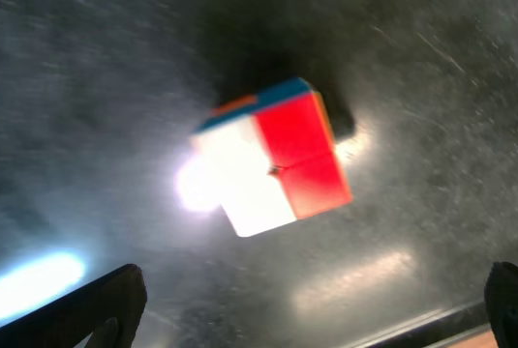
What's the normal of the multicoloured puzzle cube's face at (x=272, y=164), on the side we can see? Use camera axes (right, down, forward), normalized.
(-0.08, 0.36, -0.93)
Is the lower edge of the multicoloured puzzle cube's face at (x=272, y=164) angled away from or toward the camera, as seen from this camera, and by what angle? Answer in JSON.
{"direction": "away", "degrees": 20}
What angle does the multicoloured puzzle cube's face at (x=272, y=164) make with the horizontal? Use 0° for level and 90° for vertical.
3 degrees
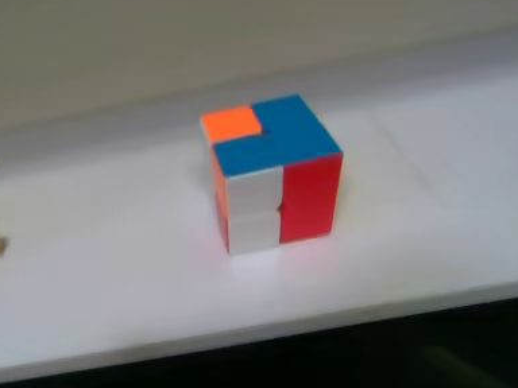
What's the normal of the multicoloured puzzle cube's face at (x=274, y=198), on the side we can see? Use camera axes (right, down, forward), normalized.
(0.29, 0.65, -0.70)
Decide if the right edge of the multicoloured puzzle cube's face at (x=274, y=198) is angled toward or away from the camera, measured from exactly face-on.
away
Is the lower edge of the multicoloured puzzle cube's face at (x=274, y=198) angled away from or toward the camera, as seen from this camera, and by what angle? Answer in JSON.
{"direction": "away", "degrees": 44}
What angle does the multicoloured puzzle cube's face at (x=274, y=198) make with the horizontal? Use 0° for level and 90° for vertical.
89 degrees
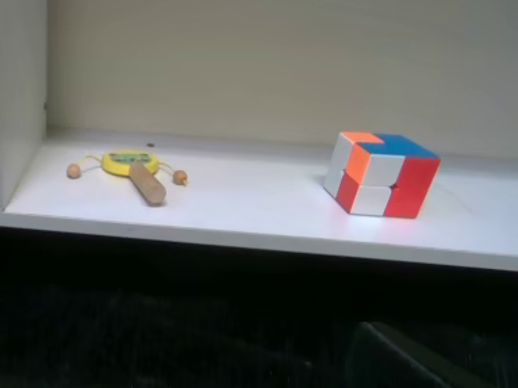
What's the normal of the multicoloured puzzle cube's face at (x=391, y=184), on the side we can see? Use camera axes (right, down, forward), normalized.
(0.24, 0.48, -0.84)
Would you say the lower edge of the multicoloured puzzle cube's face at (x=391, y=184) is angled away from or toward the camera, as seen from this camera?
away
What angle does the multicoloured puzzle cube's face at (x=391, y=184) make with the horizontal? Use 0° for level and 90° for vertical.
89 degrees
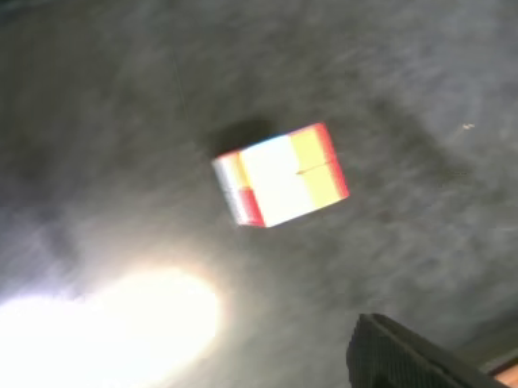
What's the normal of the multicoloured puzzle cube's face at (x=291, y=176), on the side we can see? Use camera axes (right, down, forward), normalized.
(0.37, -0.04, -0.93)
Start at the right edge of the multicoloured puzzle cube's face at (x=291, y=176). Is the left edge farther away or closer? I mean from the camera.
closer
